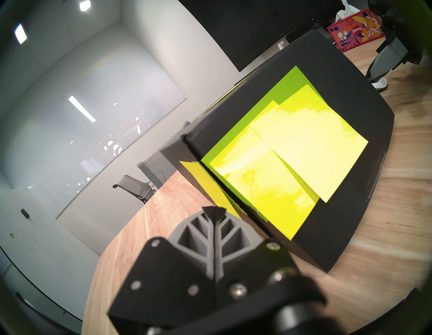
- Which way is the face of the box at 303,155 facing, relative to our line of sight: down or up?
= up
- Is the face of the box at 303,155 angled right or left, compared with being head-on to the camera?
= right
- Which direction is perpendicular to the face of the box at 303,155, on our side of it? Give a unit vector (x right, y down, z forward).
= x=0.12, y=-0.15, z=-0.98
